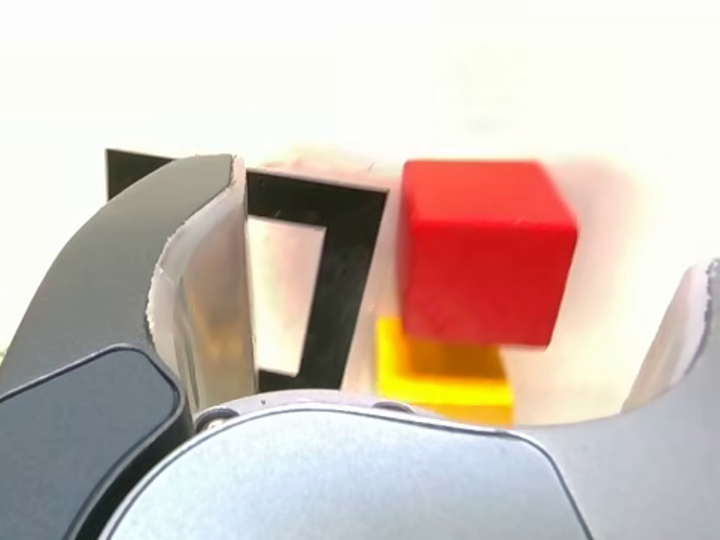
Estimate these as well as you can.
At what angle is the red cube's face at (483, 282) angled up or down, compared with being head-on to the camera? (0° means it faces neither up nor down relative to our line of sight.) 35° down
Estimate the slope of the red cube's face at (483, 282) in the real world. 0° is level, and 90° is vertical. 0°
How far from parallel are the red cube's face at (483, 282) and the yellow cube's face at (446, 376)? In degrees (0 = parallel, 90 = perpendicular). 79°
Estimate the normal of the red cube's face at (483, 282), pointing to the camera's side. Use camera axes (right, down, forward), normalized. (0.00, 0.56, -0.83)
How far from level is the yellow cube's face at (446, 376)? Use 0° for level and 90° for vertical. 79°
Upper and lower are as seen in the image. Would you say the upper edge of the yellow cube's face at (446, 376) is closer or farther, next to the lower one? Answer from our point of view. farther
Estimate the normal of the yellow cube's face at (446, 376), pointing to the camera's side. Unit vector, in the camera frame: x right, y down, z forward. (-0.01, -0.71, -0.71)
